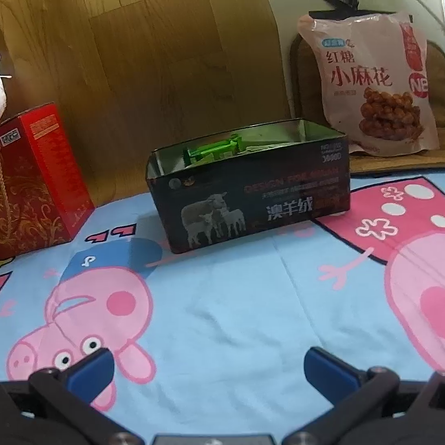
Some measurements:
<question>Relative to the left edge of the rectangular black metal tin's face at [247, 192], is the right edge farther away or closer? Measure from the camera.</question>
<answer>farther away</answer>
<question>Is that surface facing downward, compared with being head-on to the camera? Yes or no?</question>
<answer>yes</answer>
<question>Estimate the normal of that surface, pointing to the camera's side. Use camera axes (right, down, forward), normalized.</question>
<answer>(0.17, 0.44, -0.88)</answer>
